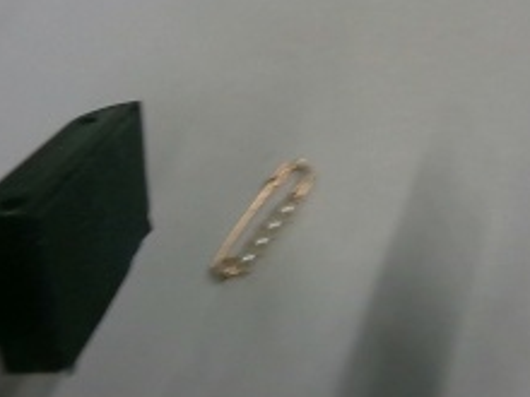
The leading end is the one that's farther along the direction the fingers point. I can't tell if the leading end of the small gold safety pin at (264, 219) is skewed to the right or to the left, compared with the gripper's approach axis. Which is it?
to the right
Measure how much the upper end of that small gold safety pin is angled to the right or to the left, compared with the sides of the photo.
38 degrees to the right
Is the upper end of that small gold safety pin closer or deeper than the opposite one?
deeper
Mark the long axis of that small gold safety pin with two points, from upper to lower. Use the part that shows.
(308, 162) and (218, 278)
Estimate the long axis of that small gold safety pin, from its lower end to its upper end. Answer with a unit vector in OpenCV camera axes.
(0.58, -0.73, 0.36)
